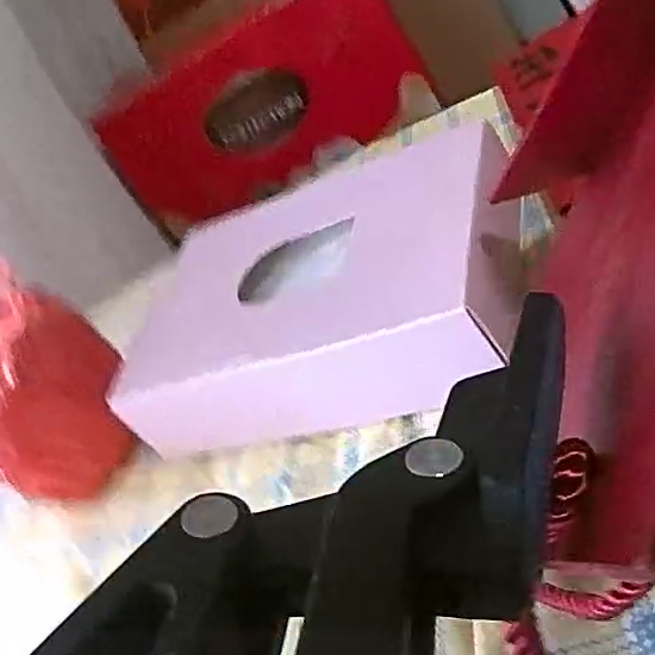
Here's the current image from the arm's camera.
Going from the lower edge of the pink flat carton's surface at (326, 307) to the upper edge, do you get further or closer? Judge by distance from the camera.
Further.
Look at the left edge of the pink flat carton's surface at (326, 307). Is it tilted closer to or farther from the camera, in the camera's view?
Farther.
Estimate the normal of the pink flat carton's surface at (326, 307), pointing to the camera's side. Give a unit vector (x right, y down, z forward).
(-0.56, -0.64, -0.53)
